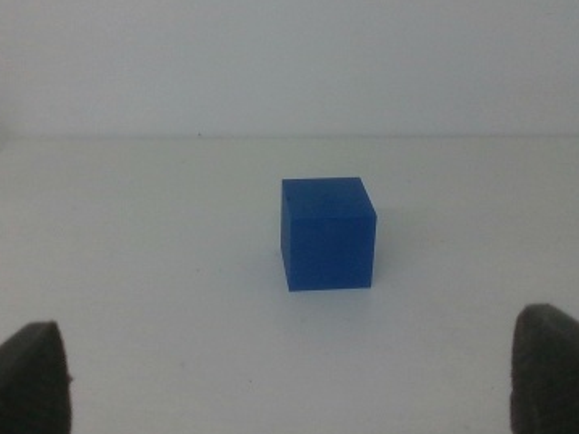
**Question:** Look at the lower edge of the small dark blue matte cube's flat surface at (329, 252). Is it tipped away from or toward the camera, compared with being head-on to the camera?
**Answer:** Away

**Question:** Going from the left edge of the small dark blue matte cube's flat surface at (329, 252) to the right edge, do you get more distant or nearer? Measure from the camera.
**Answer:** More distant

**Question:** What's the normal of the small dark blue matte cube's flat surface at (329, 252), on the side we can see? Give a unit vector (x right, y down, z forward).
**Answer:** [0.09, 0.59, -0.80]

